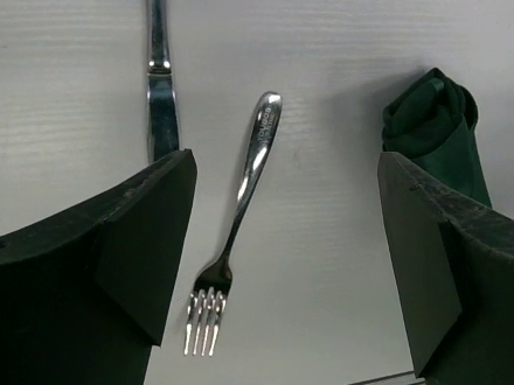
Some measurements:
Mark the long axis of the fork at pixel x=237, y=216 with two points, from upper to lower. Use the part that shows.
x=276, y=93 and x=192, y=356
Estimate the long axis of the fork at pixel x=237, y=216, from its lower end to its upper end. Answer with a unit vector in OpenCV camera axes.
[0.28, -0.88, -0.39]
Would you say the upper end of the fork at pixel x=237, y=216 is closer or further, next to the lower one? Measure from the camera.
Closer
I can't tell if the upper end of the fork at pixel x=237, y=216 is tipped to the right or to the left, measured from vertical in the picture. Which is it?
Right
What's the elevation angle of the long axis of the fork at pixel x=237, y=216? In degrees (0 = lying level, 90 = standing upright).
0°
